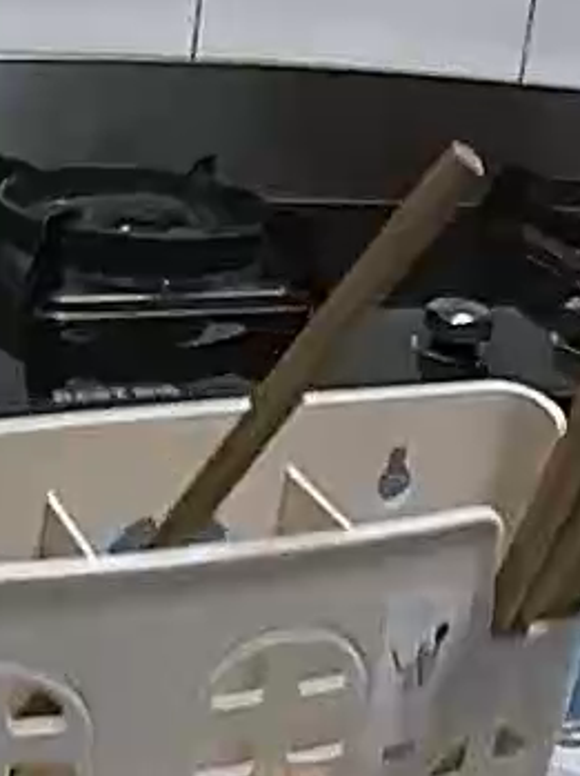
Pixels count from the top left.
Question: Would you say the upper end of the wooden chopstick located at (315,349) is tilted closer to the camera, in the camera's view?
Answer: Yes

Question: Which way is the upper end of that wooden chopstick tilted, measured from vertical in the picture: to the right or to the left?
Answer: Right

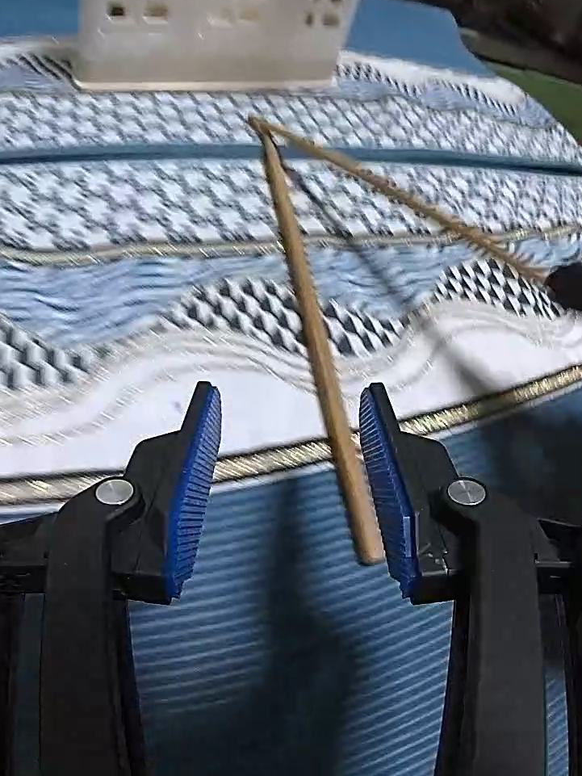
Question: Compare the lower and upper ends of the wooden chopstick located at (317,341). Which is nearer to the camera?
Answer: Lower

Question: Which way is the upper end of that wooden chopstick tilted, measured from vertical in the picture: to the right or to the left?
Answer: Left

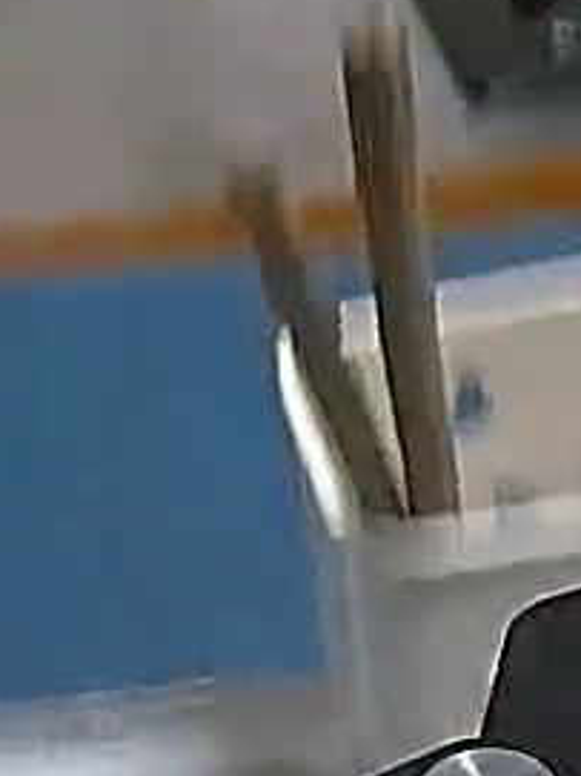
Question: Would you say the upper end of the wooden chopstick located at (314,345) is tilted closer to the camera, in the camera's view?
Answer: Yes

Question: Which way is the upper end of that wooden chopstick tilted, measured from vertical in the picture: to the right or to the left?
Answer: Left

